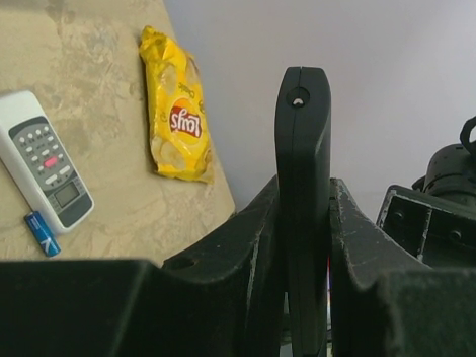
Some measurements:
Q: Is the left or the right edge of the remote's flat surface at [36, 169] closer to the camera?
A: Left
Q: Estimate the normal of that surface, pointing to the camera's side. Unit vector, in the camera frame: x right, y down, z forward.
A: x=0.90, y=-0.24, z=-0.37
